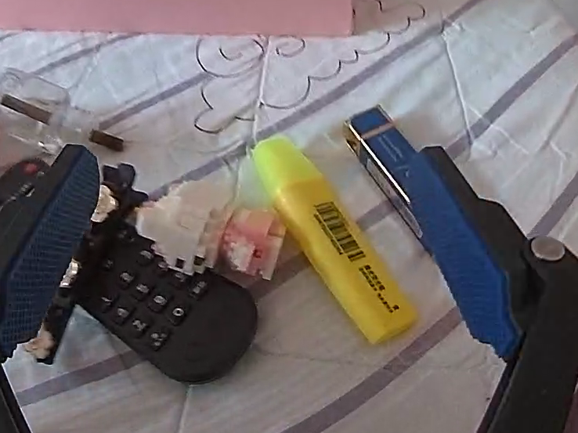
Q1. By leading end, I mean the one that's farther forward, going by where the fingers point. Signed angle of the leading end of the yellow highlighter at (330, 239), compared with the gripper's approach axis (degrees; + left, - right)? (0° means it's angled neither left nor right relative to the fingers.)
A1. 27

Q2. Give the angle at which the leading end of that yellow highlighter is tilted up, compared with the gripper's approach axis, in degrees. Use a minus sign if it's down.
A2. 21

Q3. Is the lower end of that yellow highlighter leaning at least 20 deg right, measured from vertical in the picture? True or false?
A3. True.

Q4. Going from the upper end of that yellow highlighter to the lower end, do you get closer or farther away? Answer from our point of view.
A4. Closer.

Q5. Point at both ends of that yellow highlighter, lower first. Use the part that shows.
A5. (398, 335) and (263, 141)

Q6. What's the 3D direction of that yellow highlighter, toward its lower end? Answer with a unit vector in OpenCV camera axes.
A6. (0.48, 0.76, -0.44)

